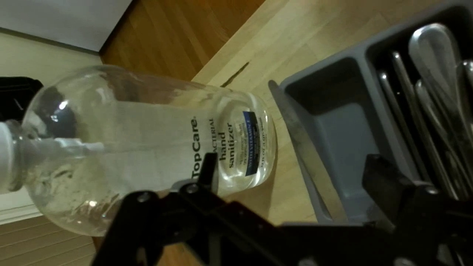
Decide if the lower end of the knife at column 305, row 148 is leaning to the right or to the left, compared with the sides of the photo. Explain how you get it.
Ends: lower column 342, row 223; upper column 271, row 79
Result: Right.
